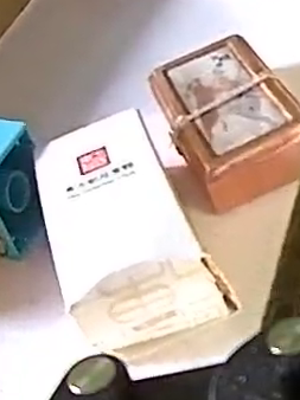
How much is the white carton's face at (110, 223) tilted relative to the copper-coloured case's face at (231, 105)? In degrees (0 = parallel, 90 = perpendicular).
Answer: 5 degrees
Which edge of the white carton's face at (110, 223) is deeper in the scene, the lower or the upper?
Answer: upper
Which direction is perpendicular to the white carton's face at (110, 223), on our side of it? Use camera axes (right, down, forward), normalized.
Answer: (-0.30, -0.74, -0.61)
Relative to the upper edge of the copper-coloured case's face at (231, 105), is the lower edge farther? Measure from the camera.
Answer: no
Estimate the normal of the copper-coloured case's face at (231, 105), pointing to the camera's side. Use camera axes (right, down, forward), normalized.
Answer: (-0.36, -0.69, -0.62)
